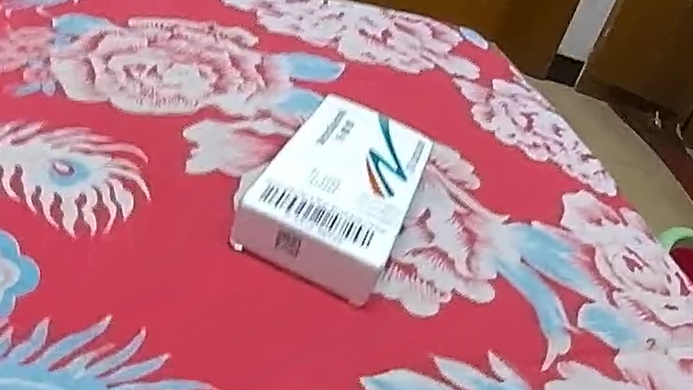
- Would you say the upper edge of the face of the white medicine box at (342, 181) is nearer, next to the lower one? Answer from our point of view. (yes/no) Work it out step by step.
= Normal (right, down, forward): (0.30, -0.75, -0.60)
Result: No.
